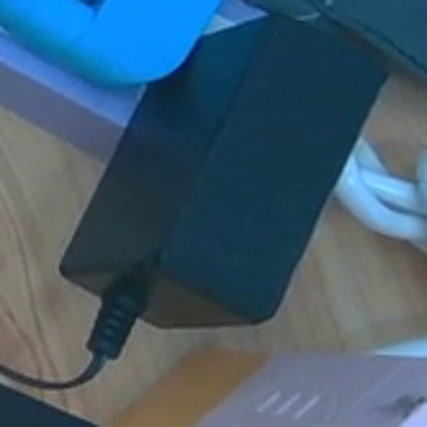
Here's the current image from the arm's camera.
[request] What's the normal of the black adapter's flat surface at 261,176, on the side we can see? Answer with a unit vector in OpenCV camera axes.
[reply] [0.51, -0.08, -0.86]
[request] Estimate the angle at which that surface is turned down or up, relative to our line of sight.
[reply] 7° up
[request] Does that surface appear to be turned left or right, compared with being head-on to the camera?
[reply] Right
